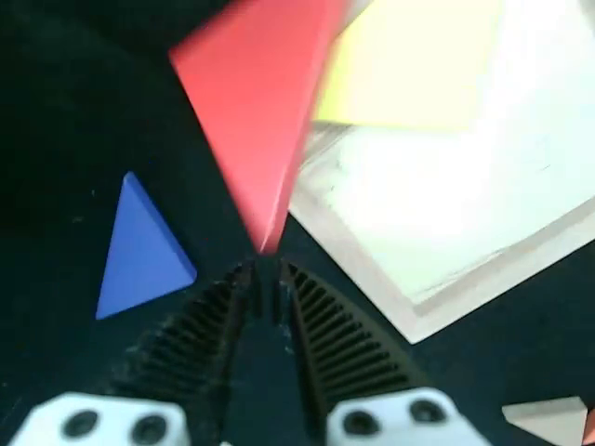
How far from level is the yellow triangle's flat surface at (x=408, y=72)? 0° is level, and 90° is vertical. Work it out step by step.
Normal (right, down, forward): x=-0.02, y=0.38, z=-0.92
Up: x=0.00, y=0.43, z=-0.90
Result: 3 deg

